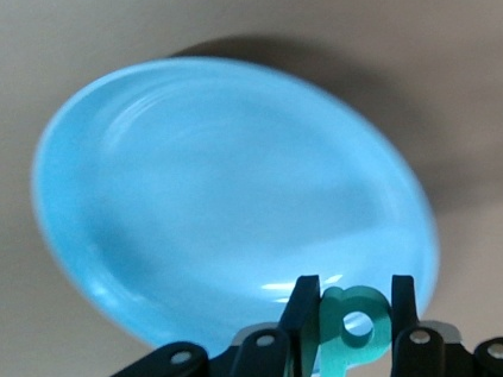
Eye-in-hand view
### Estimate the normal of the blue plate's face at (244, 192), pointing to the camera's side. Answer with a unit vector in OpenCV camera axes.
[-0.32, 0.56, -0.77]

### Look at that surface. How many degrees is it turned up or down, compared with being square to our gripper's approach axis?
Down by 22 deg.

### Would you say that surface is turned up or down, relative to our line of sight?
Down.

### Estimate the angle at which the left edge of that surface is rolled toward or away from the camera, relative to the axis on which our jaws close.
Away by 5 deg.

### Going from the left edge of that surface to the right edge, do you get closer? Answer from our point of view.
Yes.

